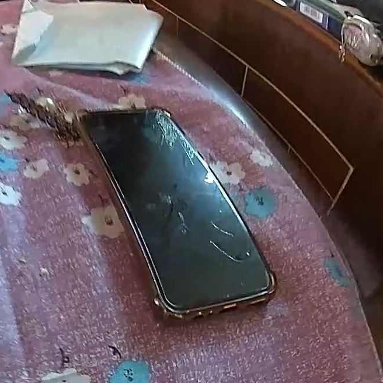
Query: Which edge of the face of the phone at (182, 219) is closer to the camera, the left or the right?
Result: Left
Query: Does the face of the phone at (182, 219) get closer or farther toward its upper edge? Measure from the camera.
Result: Farther
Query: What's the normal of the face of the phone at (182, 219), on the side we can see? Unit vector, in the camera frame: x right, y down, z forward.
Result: [0.27, -0.70, -0.66]
